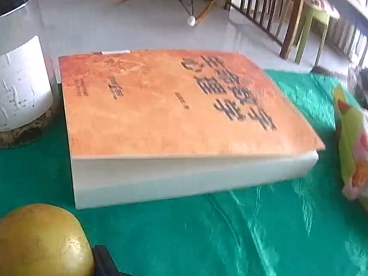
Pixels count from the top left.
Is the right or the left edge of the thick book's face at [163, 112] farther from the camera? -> right
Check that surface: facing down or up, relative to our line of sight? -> up
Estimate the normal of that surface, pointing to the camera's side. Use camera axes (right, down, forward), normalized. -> x=0.27, y=-0.72, z=-0.64
